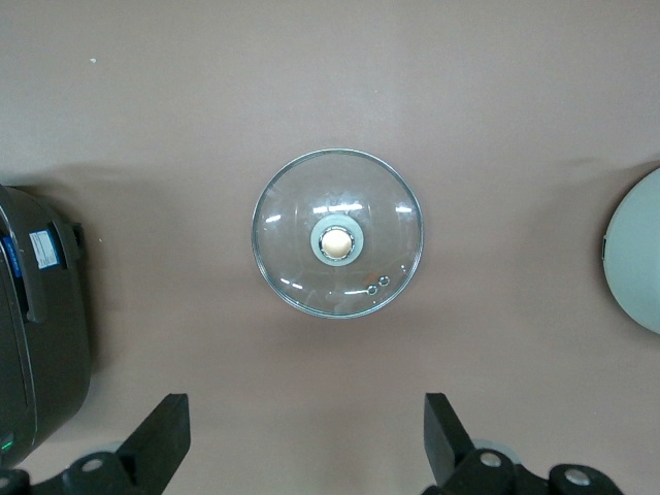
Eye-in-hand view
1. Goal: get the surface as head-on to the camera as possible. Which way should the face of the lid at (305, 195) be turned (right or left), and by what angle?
Turn it right by 6°
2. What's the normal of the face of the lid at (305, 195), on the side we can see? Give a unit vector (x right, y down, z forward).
x=-0.04, y=0.16, z=-0.99
